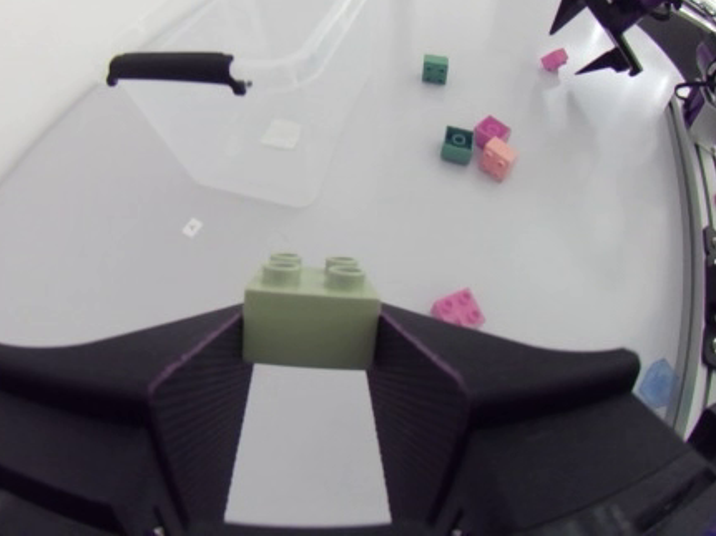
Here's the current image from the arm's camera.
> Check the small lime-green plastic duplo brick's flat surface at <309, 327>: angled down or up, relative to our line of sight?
down
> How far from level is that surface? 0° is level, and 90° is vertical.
42°
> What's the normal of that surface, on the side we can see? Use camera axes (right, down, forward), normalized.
[0.12, 0.28, -0.95]
